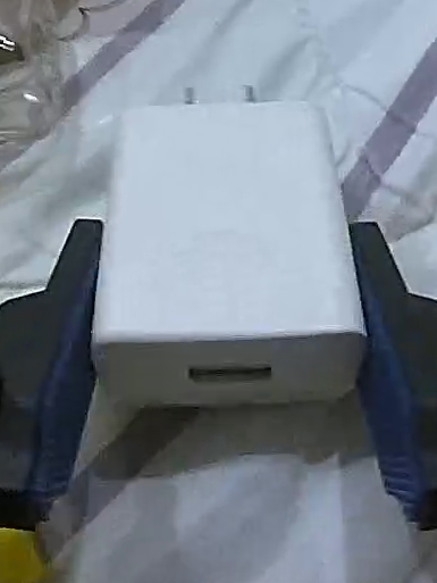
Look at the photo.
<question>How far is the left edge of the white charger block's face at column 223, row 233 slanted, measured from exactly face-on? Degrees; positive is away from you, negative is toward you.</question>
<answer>2</answer>
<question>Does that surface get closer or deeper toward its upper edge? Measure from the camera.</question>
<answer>Deeper</answer>
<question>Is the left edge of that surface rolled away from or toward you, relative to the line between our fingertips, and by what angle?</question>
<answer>Away from me by 2 degrees</answer>
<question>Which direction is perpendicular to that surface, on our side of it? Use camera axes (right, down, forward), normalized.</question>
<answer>x=-0.03, y=-0.55, z=-0.83</answer>
